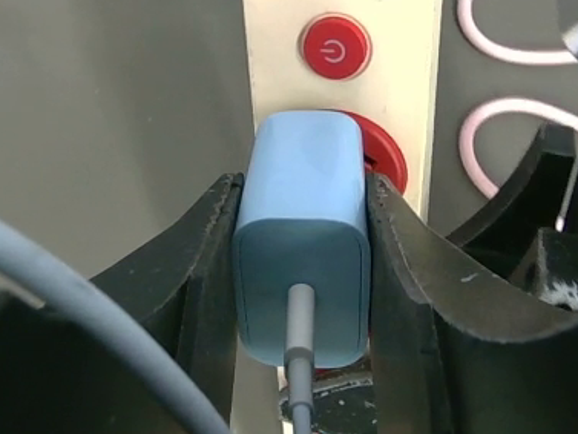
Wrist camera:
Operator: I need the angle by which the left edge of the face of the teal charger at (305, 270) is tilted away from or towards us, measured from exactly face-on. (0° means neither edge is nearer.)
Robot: away by 2 deg
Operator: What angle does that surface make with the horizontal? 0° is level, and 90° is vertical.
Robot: 33 deg
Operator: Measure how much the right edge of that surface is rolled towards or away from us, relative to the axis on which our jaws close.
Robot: towards by 1 deg
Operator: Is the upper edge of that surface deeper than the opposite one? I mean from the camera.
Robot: no
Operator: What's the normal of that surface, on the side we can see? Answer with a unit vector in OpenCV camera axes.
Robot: x=-0.05, y=0.52, z=-0.85
